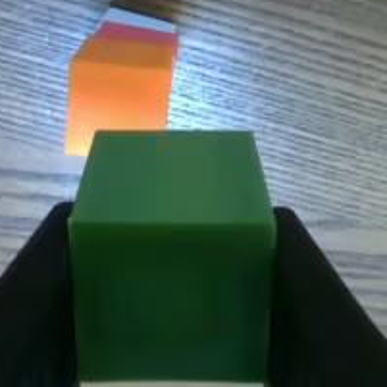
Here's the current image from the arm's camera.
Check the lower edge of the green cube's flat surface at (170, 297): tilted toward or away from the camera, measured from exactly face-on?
away from the camera
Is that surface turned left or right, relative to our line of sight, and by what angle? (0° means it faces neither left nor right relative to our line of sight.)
0 degrees
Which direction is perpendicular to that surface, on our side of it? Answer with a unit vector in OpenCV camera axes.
x=0.04, y=0.42, z=-0.90
